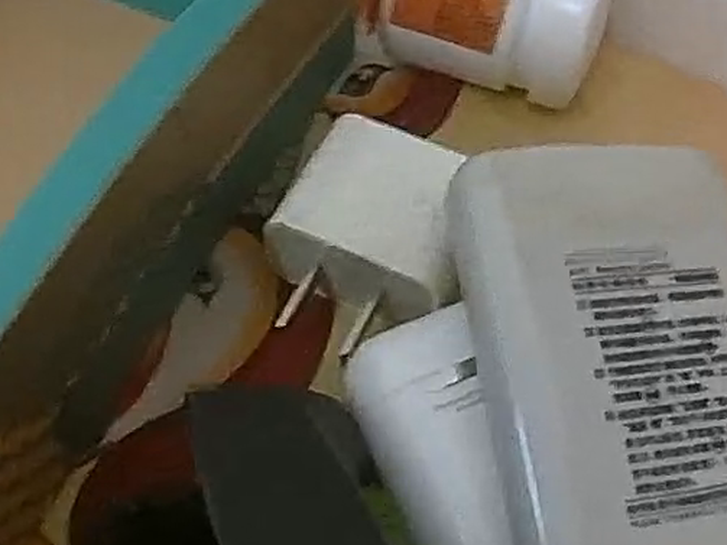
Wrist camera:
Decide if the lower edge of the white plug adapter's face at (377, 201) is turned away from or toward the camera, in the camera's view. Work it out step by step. Normal (right, down, forward): (0.01, -0.50, -0.87)
Result: Toward
